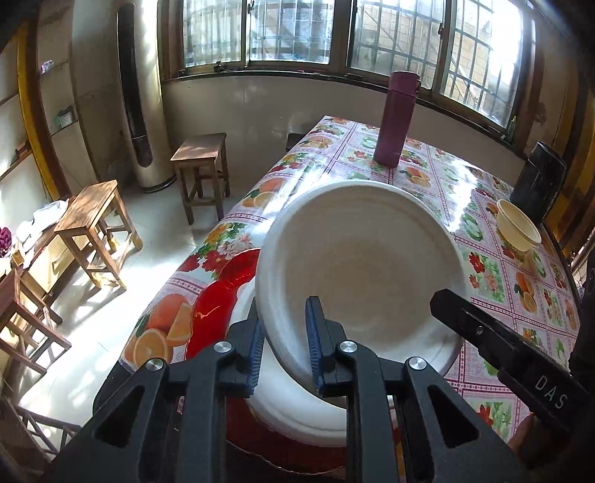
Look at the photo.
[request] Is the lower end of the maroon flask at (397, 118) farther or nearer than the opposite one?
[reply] farther
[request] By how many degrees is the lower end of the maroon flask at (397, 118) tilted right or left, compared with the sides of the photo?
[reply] 13 degrees left
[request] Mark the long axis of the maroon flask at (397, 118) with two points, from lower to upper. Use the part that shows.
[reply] (385, 166) and (406, 70)
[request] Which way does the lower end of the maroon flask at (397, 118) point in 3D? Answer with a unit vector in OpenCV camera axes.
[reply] (-0.05, 0.68, 0.73)
